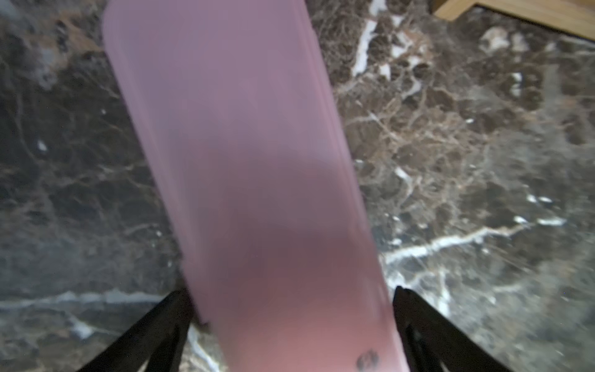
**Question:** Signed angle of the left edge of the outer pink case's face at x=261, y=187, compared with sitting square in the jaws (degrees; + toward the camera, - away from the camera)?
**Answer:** 7

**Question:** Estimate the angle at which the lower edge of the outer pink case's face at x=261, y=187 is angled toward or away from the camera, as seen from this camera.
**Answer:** 5 degrees away

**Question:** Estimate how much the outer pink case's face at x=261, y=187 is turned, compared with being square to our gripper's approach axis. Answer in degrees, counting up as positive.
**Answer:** 23

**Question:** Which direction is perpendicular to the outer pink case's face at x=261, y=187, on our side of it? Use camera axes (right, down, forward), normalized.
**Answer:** [0.15, 0.08, -0.99]

